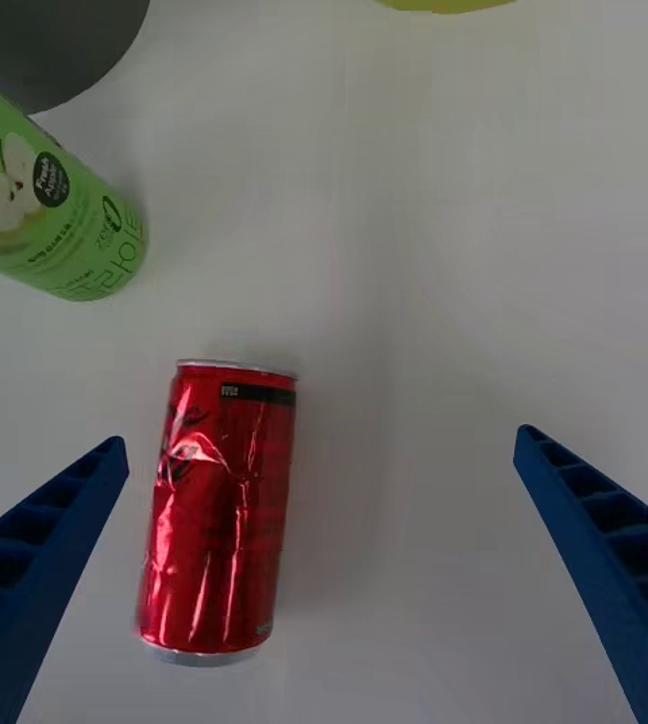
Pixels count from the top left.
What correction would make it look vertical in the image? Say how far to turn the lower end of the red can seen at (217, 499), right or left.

turn it right by 7°

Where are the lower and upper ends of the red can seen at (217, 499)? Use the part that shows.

(196, 663) and (234, 363)

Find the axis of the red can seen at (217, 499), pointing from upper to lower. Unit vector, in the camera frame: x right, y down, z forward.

(-0.09, 0.99, -0.13)

